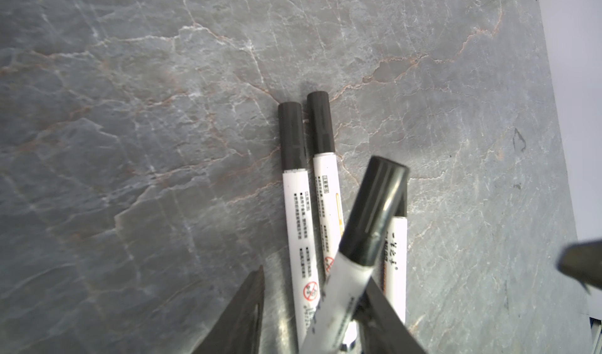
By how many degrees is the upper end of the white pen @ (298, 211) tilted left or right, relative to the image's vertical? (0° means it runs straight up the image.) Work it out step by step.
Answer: Ends: upper (287, 102); lower (311, 345)
Result: left by 6 deg
